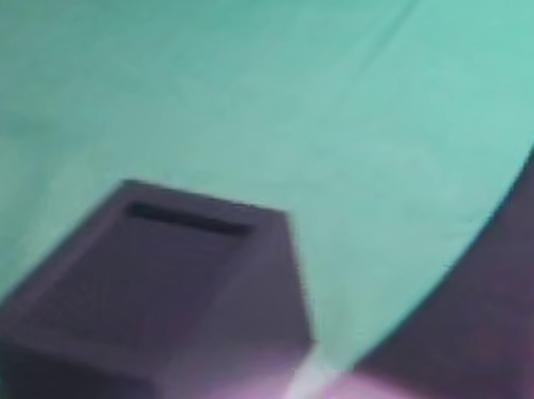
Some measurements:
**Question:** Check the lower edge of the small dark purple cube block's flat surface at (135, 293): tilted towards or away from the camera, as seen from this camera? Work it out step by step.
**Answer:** Normal (right, down, forward): (-0.20, -0.76, -0.62)
Result: Towards

